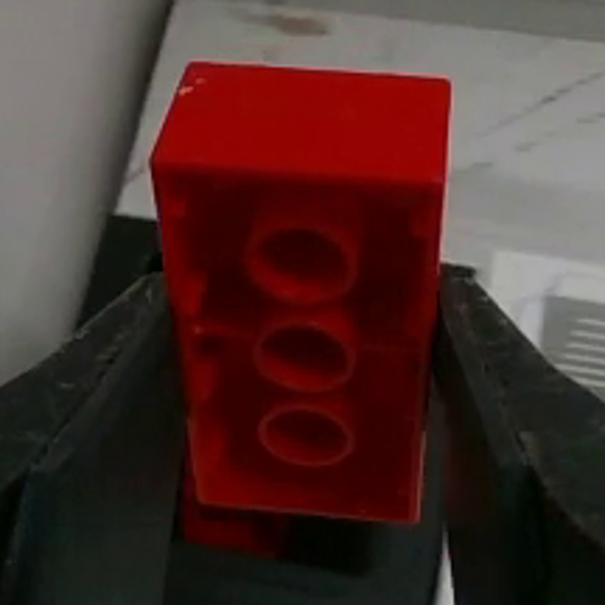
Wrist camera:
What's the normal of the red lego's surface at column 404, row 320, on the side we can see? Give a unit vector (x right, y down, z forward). (-0.12, 0.67, -0.73)
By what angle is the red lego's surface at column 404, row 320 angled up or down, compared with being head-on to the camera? Down by 43 degrees
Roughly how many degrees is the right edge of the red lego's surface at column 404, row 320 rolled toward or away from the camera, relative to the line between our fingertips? Toward by 5 degrees
